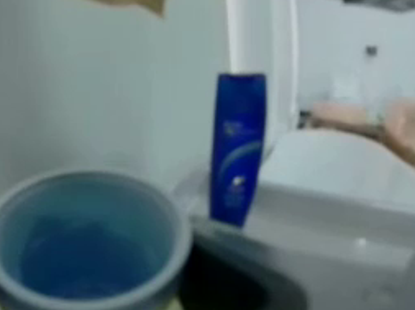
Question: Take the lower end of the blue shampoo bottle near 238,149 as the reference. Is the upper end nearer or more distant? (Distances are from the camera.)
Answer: Nearer.

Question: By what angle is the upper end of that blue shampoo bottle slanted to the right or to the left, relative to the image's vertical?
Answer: 6° right.

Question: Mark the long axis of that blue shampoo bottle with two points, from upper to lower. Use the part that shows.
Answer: 243,74 and 226,225

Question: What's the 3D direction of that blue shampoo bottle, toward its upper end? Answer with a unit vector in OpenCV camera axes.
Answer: x=0.09, y=-0.95, z=-0.31

